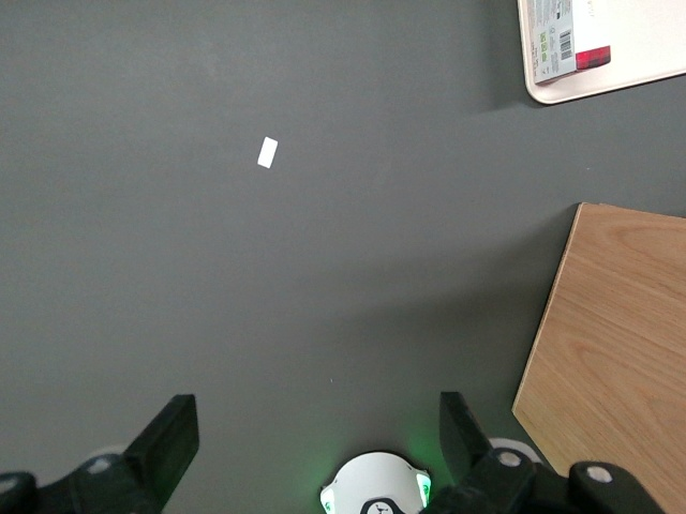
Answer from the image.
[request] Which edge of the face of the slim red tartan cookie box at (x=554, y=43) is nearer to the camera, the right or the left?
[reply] The right edge
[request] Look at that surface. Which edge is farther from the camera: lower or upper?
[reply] The lower edge
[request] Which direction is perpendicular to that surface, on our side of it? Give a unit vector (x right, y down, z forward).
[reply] x=-0.98, y=0.18, z=0.05
